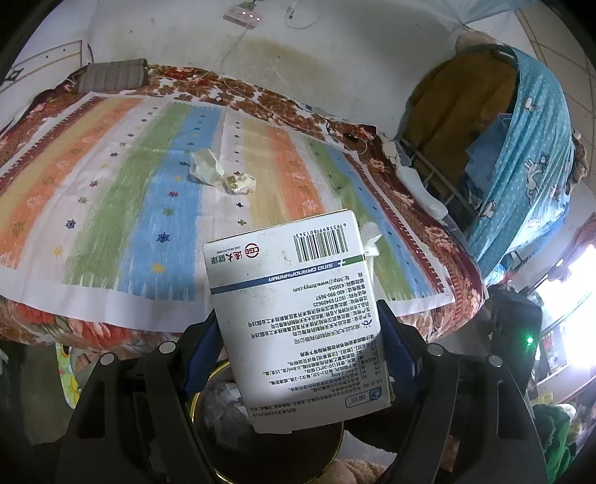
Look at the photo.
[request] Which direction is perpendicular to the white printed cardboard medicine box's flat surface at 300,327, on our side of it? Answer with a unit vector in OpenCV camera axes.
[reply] x=0.01, y=-0.15, z=-0.99
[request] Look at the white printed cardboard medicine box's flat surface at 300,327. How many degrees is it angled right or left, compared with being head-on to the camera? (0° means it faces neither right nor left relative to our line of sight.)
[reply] Right by 1 degree
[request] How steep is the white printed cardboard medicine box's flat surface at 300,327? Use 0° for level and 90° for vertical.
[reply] 43 degrees
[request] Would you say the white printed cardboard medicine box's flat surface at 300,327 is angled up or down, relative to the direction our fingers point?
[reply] Up
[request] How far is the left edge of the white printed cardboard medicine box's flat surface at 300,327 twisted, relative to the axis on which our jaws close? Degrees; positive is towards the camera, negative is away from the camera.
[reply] 1
